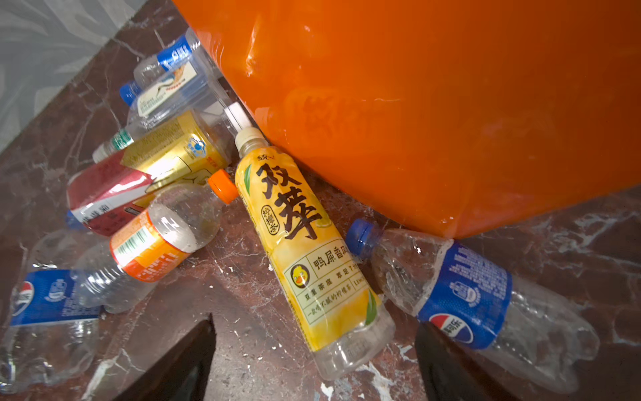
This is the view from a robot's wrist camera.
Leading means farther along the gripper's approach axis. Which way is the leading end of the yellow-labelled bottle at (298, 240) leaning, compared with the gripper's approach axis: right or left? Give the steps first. Ends: upper (245, 128); lower (359, 366)
Axis, lower to upper (right, down, forward): x=-0.48, y=-0.80, z=0.36
Fingers: x=-0.04, y=-0.44, z=0.90
Result: Left.
